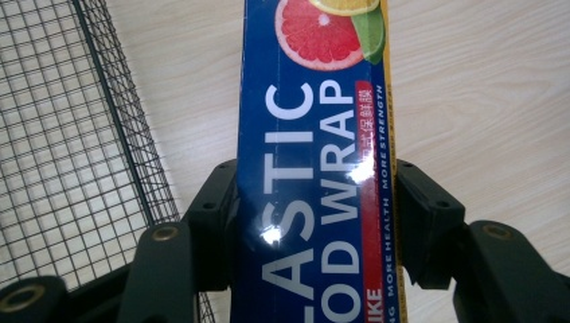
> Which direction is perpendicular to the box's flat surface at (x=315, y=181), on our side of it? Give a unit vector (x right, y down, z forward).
(-0.06, -0.21, -0.97)
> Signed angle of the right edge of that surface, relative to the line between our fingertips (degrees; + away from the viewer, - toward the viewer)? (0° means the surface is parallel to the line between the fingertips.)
-3
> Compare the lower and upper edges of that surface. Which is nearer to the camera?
the lower edge
